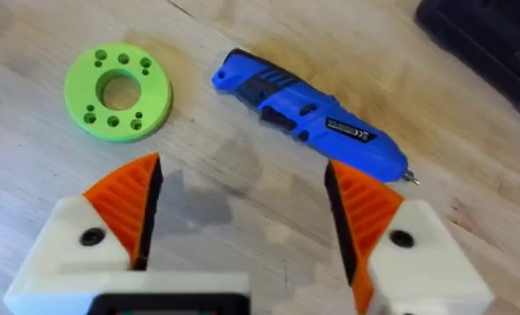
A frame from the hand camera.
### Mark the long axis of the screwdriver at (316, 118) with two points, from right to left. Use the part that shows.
(419, 183) and (222, 59)

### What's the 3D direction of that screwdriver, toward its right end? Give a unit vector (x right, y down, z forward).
[0.85, 0.53, 0.09]

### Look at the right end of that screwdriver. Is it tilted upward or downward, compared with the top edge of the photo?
downward

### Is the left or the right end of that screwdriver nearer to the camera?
the left end

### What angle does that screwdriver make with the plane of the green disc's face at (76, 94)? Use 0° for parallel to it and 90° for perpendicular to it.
3°

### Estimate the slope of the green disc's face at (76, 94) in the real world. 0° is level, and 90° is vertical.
0°

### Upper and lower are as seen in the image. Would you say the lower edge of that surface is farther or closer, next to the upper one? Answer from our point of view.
closer

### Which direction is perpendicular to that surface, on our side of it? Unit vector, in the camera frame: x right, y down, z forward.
[0.24, -0.11, -0.96]

